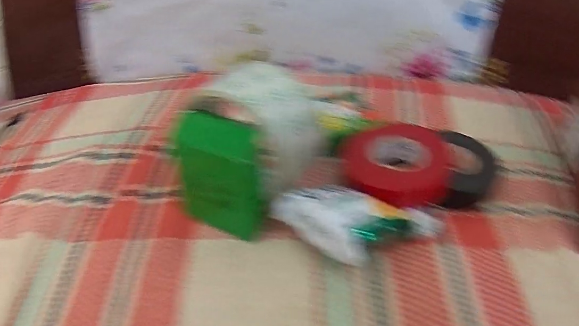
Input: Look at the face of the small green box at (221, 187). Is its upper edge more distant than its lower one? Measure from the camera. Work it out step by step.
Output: Normal (right, down, forward): (-0.50, 0.47, -0.73)
Result: No.
